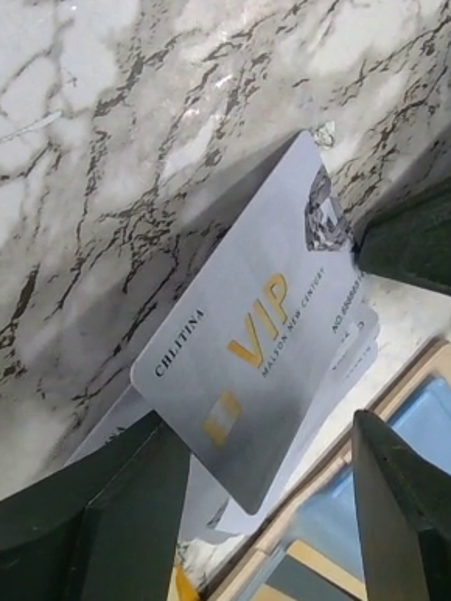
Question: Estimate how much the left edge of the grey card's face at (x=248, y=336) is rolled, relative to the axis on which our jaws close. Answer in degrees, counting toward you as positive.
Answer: 56

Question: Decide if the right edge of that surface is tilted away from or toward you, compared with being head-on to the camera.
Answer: Away from me.

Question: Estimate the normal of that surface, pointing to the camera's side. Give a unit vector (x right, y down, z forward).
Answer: x=0.76, y=0.03, z=-0.65

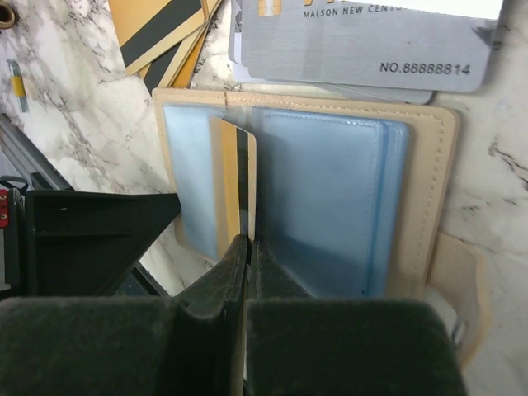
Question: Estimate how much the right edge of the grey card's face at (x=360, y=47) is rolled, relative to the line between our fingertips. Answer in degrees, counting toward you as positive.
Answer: 42

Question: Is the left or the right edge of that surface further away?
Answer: The left edge.

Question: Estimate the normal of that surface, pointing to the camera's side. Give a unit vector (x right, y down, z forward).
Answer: x=-0.67, y=0.28, z=-0.68

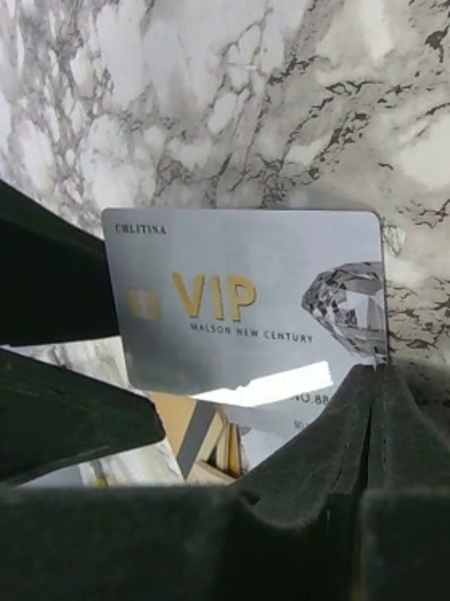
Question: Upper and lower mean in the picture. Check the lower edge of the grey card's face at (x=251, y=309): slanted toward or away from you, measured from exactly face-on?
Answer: Away from me.

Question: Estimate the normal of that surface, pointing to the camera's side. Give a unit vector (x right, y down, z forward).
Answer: x=-0.60, y=0.29, z=-0.74

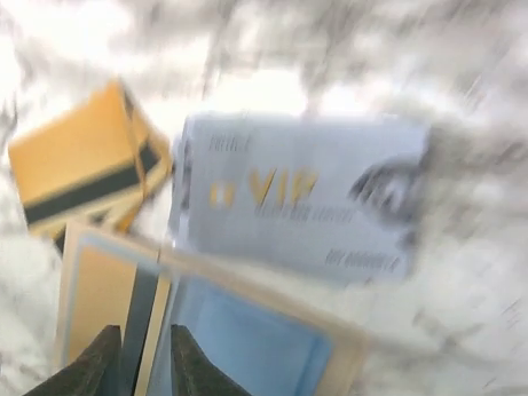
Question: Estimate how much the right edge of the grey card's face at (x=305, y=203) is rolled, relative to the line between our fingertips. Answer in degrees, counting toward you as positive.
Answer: 32

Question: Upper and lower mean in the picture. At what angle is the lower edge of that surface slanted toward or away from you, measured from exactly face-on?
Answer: 4 degrees away from me.

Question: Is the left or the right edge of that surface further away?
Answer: The left edge.

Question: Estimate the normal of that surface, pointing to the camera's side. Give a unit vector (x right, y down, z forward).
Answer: x=-0.34, y=0.05, z=-0.94

